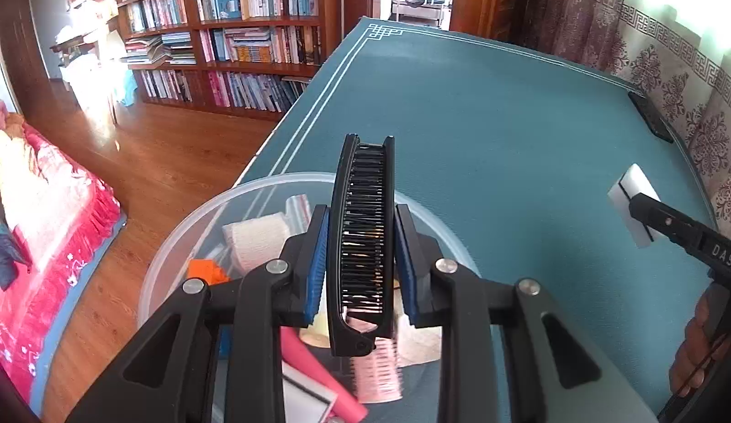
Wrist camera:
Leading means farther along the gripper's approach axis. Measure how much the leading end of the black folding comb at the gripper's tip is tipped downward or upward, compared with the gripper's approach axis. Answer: up by 36°
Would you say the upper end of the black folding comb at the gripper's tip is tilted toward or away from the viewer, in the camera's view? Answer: away
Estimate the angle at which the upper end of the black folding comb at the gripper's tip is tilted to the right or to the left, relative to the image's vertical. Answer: right by 2°
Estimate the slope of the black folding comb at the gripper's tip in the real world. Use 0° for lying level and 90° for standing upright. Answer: 9°
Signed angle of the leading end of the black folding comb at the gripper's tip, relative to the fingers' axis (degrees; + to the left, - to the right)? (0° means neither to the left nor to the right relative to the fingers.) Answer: -3
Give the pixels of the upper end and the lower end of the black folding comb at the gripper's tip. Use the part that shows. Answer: (366, 134) and (357, 357)
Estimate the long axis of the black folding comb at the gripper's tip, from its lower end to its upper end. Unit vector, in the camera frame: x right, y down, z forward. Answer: x=0.03, y=-0.91, z=0.42
